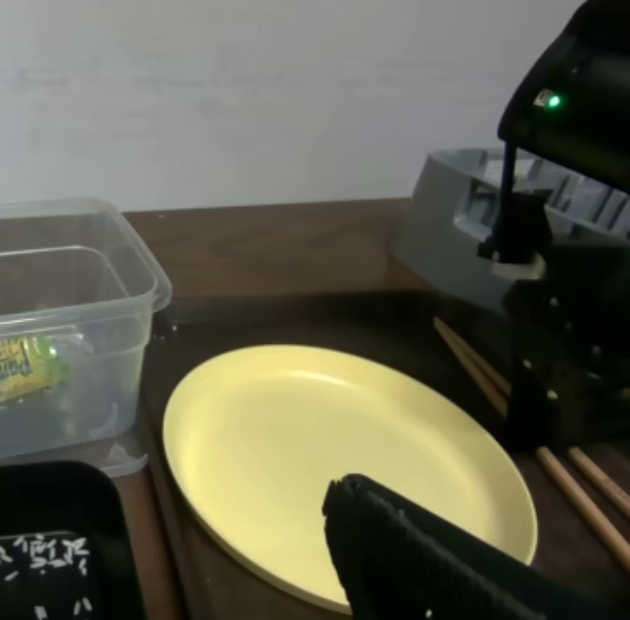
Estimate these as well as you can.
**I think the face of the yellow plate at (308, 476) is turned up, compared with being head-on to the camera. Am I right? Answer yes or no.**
yes

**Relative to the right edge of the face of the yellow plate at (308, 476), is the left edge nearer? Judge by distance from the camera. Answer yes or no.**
yes

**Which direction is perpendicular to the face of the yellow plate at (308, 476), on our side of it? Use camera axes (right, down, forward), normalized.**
(0.22, -0.84, -0.50)

